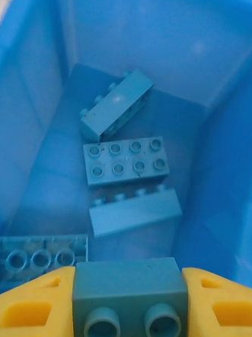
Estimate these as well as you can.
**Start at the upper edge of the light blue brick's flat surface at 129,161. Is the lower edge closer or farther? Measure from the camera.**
closer

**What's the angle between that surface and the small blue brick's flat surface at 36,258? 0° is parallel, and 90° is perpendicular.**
1 deg

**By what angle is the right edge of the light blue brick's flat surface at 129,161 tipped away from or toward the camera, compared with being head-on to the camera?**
7 deg away

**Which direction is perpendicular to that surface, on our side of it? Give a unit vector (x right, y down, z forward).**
(0.10, -0.29, -0.95)

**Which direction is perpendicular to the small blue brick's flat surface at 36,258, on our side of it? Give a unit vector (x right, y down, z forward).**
(0.08, -0.28, -0.96)

